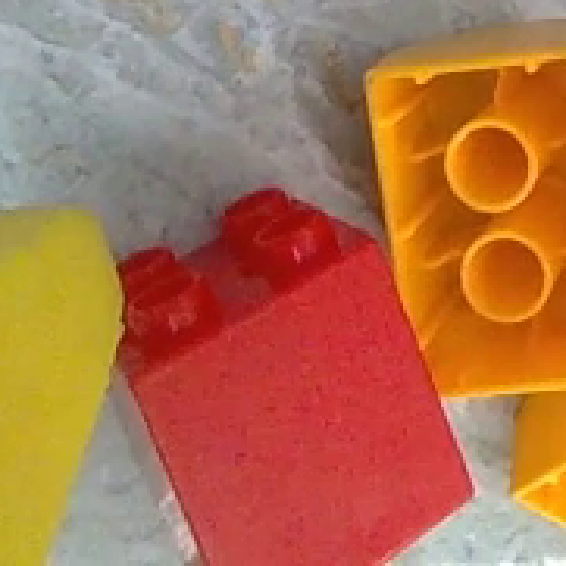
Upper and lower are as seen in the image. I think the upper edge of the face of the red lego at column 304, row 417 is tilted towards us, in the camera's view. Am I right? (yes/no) yes
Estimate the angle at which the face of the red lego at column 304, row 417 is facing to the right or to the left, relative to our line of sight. 18 degrees right
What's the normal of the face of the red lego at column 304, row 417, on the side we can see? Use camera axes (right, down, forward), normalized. (0.26, 0.24, -0.93)
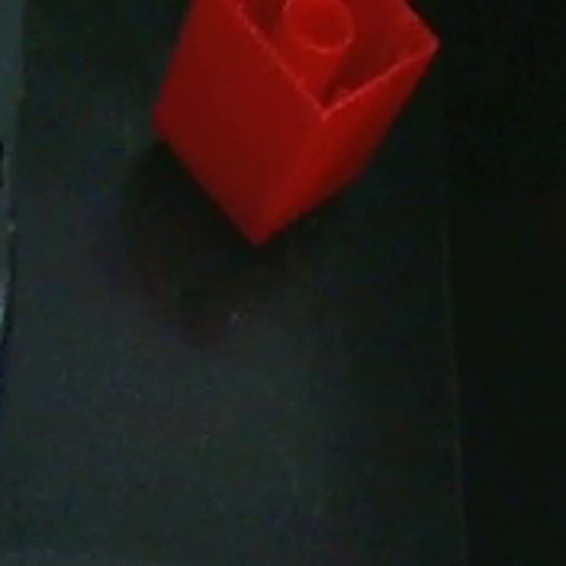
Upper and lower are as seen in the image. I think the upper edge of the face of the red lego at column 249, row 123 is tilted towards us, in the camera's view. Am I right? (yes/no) yes
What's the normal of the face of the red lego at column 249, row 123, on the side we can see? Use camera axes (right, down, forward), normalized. (-0.63, 0.52, -0.58)
